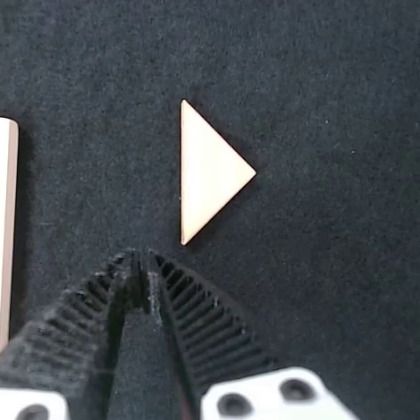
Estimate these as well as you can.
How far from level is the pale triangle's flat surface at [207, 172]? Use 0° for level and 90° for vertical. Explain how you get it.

Normal (right, down, forward): x=0.11, y=0.01, z=-0.99
Up: x=0.13, y=0.03, z=-0.99
Result: 1 degree

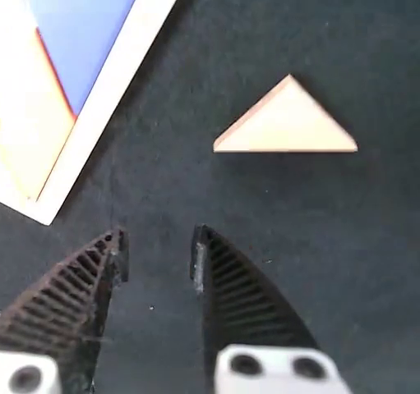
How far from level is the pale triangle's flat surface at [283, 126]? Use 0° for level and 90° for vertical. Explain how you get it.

Normal (right, down, forward): x=-0.02, y=0.63, z=-0.77
Up: x=-0.02, y=0.61, z=-0.79
Result: 2 degrees

